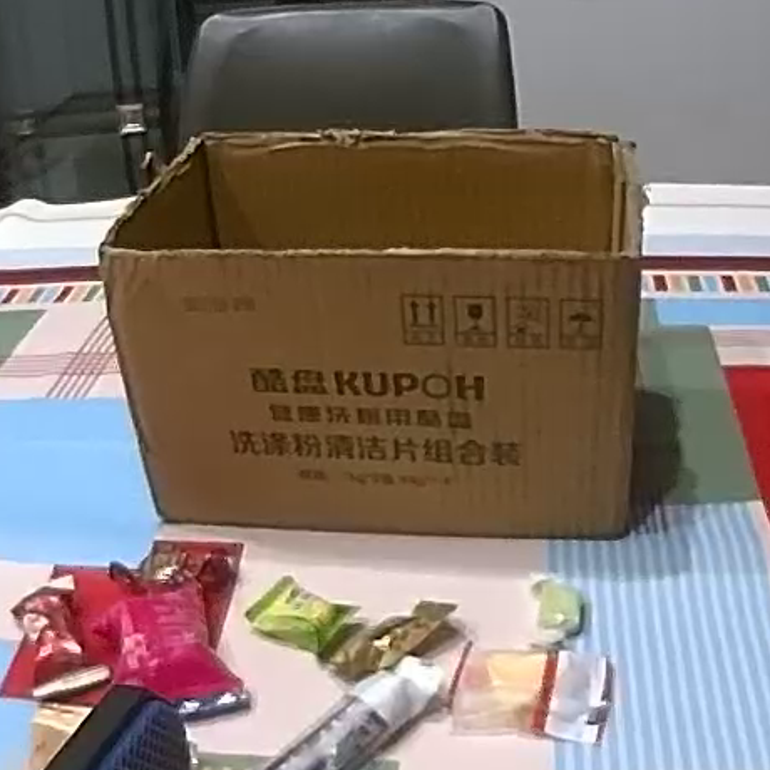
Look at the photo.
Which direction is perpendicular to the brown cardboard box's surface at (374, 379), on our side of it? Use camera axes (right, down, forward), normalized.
x=-0.18, y=0.55, z=-0.81
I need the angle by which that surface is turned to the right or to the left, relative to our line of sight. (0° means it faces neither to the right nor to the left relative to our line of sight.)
Left by 13 degrees
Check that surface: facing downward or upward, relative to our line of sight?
Down
